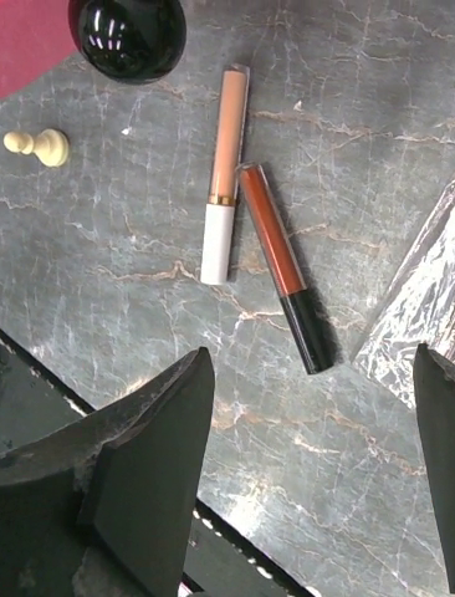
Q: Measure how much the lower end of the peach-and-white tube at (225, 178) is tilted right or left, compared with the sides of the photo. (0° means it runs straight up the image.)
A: 7° left
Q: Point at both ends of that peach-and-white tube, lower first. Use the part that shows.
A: (212, 285) and (239, 63)
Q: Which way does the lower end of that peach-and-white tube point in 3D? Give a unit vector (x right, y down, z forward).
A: [-0.12, 0.98, 0.18]
